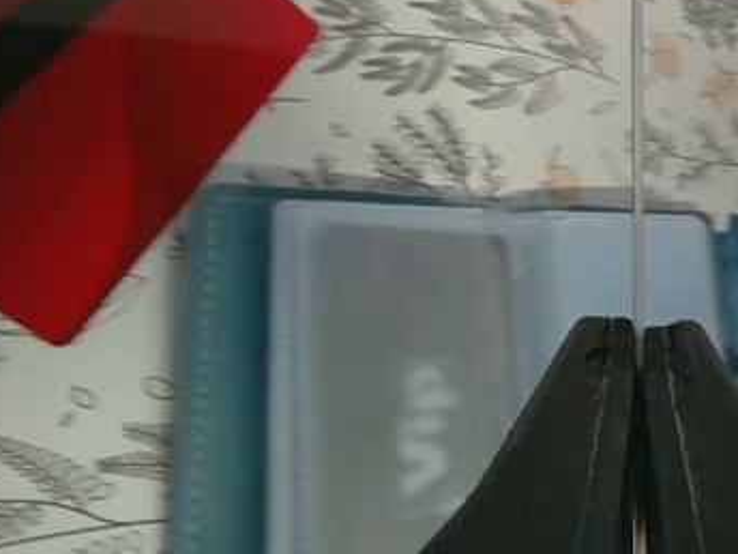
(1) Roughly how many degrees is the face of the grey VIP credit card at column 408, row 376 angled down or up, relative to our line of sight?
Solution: up by 5°
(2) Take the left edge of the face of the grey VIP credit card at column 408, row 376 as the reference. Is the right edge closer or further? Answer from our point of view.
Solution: further
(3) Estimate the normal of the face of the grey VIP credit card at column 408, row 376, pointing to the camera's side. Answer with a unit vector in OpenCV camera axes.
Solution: [0.56, -0.14, -0.82]
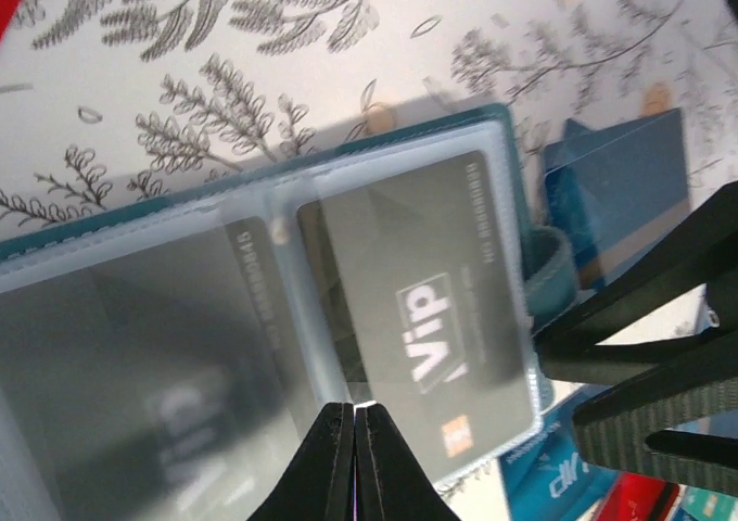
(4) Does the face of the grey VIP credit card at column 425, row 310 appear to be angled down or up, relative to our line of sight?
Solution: down
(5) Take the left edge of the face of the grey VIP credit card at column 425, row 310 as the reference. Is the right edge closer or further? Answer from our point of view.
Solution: further
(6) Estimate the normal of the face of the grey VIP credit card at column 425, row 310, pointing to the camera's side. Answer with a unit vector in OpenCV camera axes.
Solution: [0.44, 0.14, -0.89]
